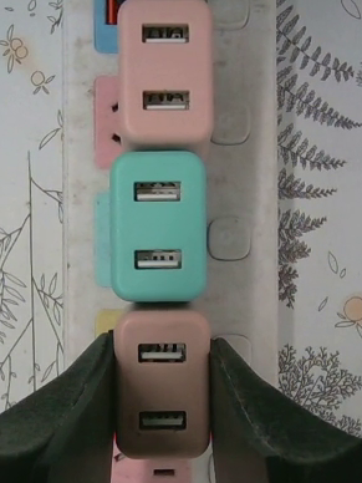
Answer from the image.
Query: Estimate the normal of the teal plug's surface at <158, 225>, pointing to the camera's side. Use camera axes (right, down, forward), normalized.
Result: (0.05, -0.09, -0.99)
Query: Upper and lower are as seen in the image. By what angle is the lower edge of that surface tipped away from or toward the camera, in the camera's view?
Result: toward the camera by 7°
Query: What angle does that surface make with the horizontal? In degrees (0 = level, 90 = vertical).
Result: 0°
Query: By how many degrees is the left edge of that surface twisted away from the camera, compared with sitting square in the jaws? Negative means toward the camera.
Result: -2
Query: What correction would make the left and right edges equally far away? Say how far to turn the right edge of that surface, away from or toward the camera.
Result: 0°
